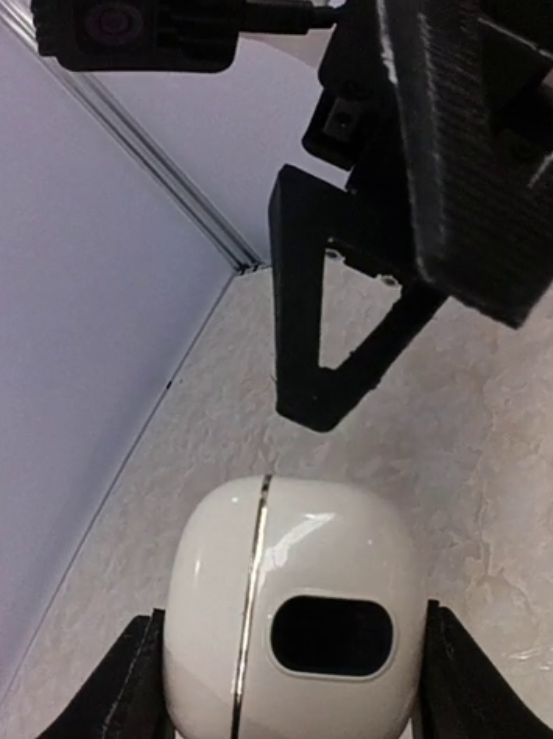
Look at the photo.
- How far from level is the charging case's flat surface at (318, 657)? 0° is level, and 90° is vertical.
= 47 deg
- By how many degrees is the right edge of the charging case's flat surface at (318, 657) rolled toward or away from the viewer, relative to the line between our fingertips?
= 2 deg away from the viewer
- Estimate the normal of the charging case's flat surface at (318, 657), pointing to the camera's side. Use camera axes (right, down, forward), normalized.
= x=0.01, y=-0.33, z=-0.94
